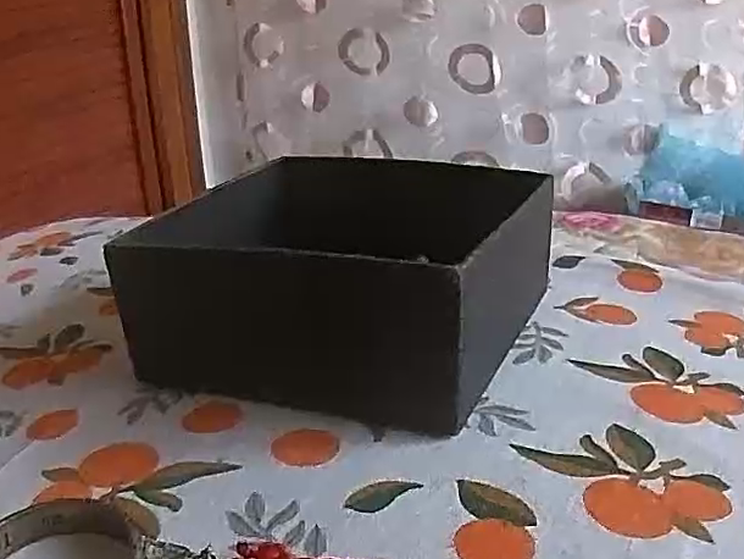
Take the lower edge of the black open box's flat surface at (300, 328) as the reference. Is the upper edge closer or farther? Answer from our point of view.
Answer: closer
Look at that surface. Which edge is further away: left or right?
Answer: the left edge
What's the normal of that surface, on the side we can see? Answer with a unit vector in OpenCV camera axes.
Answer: (-0.40, 0.36, -0.84)
